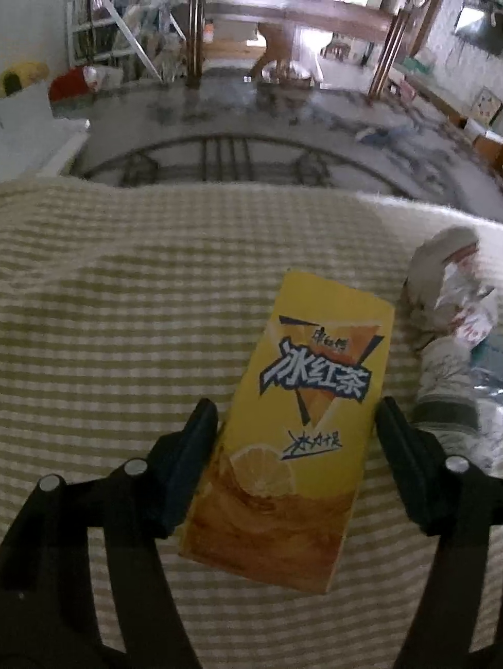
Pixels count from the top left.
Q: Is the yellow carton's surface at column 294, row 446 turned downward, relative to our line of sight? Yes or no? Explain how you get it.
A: Normal (right, down, forward): x=0.02, y=-0.50, z=-0.87
Result: No.
